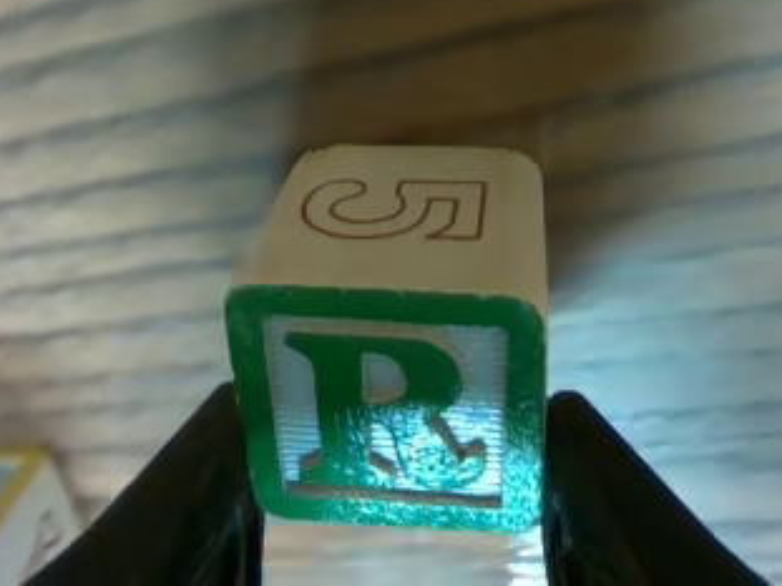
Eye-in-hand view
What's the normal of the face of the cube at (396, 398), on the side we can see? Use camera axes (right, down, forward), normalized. (-0.13, 0.54, -0.83)
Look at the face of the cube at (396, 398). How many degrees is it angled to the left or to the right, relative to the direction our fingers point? 5 deg to the left
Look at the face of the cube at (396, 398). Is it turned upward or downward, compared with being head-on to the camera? downward
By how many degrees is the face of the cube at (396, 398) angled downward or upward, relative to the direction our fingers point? 3 deg upward
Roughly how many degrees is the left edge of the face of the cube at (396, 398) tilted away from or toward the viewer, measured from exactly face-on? 9 deg away from the viewer
